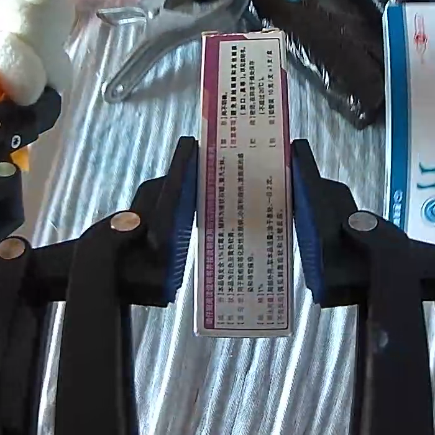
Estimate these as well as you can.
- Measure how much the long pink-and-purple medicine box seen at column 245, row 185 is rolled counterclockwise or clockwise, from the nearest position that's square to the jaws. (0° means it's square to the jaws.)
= 2 deg CW
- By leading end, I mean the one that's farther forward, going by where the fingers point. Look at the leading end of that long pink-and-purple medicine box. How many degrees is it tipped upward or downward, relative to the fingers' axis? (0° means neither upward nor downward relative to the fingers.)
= 51 deg up
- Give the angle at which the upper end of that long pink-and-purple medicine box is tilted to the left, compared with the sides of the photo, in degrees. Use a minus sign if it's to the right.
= -2
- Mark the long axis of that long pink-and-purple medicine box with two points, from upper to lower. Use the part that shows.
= column 249, row 30 and column 239, row 338
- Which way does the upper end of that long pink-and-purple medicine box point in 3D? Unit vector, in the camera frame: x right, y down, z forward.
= (0.05, -1.00, -0.02)
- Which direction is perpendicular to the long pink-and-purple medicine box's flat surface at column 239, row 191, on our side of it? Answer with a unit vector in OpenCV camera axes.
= (-0.17, 0.01, -0.98)
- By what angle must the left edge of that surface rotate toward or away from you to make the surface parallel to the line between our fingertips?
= turn it 7 deg toward me
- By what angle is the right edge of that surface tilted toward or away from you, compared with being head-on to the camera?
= 7 deg toward
